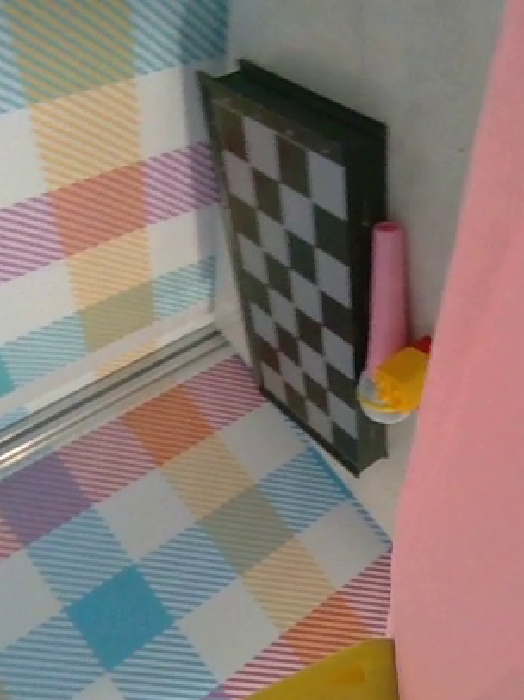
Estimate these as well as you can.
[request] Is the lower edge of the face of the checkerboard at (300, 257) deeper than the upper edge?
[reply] yes
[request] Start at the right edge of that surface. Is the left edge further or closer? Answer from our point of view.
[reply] further
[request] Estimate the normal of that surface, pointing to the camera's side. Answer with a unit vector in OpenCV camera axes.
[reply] [-0.81, 0.45, -0.38]
